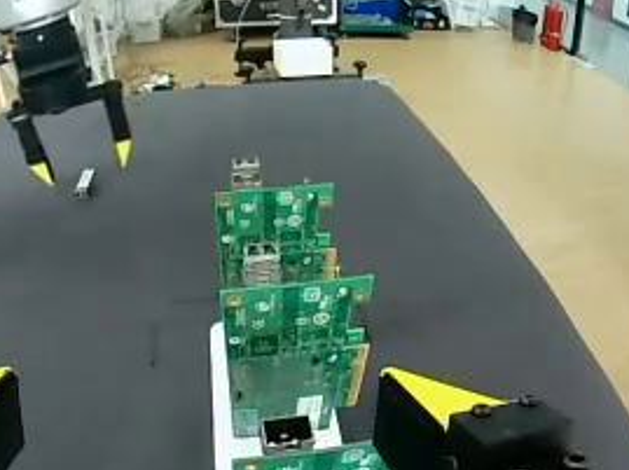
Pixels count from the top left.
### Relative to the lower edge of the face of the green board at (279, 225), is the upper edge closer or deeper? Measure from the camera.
closer

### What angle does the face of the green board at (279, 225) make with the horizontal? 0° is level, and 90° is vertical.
89 degrees

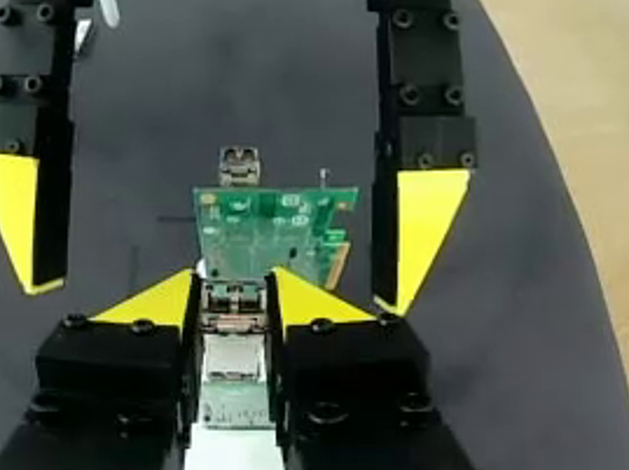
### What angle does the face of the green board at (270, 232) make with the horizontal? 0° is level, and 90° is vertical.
87 degrees

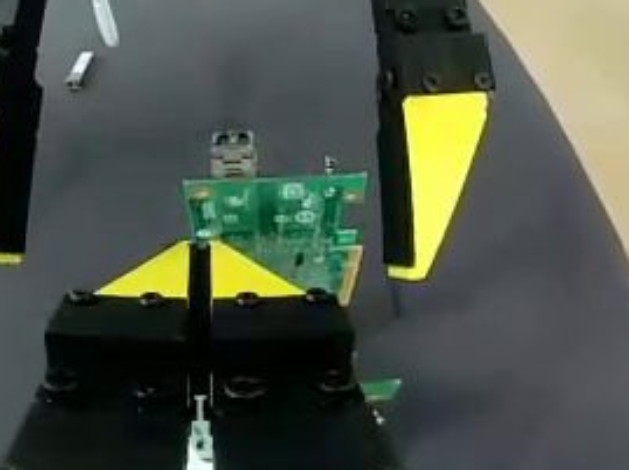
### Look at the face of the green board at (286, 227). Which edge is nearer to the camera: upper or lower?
upper

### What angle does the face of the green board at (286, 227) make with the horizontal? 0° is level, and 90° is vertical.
87 degrees

